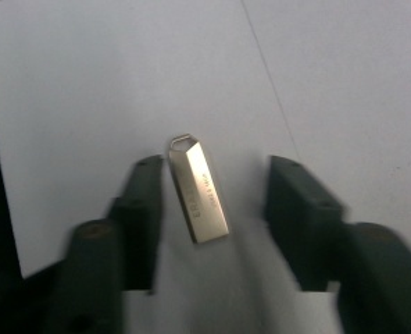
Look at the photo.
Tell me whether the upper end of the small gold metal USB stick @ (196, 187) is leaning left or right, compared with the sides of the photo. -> Left.
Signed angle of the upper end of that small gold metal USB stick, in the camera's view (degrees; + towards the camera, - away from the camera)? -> -1
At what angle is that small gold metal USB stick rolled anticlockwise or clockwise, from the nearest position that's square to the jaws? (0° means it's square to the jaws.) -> Anticlockwise by 20°.
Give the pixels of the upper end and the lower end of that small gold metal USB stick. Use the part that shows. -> (179, 136) and (213, 239)
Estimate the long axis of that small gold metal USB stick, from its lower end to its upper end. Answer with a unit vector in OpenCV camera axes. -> [-0.31, -0.95, 0.07]
